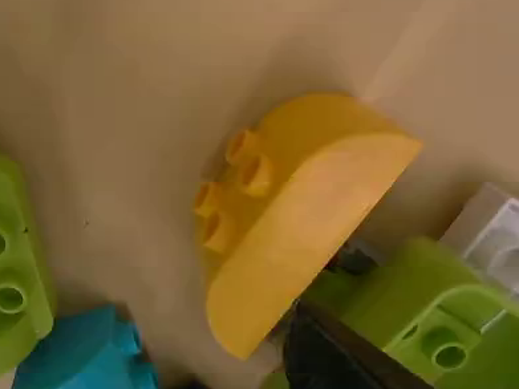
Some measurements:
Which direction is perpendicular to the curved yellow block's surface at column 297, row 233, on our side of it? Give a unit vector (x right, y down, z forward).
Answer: x=0.13, y=0.35, z=-0.93
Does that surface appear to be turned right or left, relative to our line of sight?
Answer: right
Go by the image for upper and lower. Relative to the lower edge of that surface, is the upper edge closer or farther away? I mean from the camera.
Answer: closer
